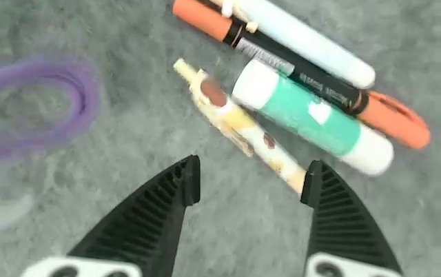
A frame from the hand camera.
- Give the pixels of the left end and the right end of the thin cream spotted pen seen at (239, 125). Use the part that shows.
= (173, 64) and (307, 188)
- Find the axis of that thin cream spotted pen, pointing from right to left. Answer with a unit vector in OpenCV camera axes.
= (-0.73, -0.66, -0.15)
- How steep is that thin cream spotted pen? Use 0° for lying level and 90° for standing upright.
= 7°
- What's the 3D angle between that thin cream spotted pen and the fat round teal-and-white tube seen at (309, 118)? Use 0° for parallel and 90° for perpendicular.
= 14°
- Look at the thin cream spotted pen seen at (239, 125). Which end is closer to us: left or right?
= the left end
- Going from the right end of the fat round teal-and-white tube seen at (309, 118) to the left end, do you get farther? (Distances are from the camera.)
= no
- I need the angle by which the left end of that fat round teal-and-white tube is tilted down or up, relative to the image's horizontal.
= 30° up
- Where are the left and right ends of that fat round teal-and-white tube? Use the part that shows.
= (238, 77) and (390, 164)
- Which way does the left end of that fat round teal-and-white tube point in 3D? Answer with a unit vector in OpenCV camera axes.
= (-0.87, -0.46, -0.20)
